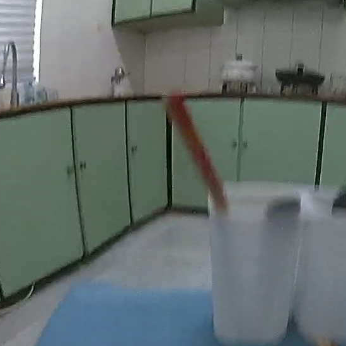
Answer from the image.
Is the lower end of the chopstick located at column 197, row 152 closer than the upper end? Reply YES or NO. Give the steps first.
Ends: lower column 225, row 210; upper column 170, row 93
Axis, upper to lower (right, down, forward): x=0.42, y=0.77, z=0.47
Result: NO
